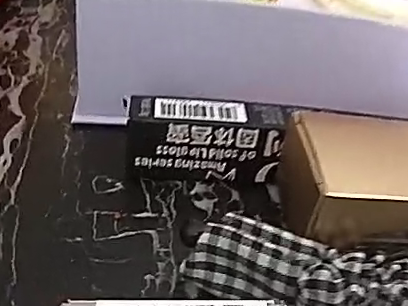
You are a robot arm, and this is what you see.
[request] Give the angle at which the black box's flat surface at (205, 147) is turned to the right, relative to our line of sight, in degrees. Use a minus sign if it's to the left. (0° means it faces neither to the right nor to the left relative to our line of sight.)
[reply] 2
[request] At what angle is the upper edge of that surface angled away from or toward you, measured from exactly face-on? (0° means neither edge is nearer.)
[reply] 34 degrees toward
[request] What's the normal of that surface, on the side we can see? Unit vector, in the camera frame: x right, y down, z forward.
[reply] [0.03, 0.56, -0.83]
